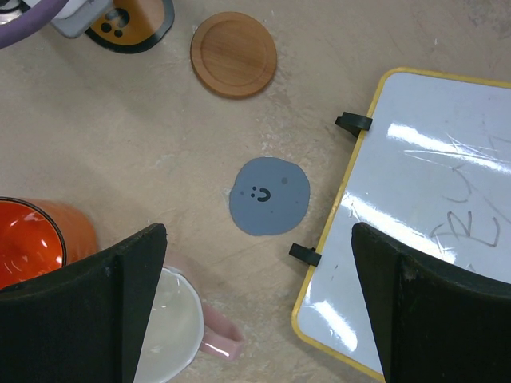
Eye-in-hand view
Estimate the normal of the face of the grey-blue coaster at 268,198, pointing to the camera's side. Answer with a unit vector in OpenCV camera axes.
(0.19, -0.04, -0.98)

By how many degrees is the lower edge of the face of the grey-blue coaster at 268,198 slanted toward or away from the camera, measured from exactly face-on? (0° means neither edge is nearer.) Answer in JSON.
{"direction": "toward", "degrees": 1}

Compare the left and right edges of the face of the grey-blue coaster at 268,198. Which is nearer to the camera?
The left edge

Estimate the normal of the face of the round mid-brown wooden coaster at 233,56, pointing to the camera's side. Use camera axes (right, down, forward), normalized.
(0.20, -0.03, -0.98)

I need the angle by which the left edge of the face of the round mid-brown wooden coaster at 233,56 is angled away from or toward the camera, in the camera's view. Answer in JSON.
{"direction": "toward", "degrees": 9}

